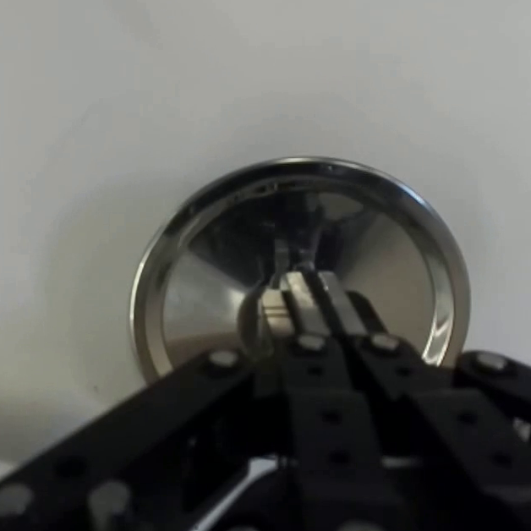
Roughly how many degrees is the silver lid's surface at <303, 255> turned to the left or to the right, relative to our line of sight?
6° to the right
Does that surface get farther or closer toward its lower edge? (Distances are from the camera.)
farther
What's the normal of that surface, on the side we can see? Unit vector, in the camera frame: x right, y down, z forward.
(0.04, 0.24, -0.97)
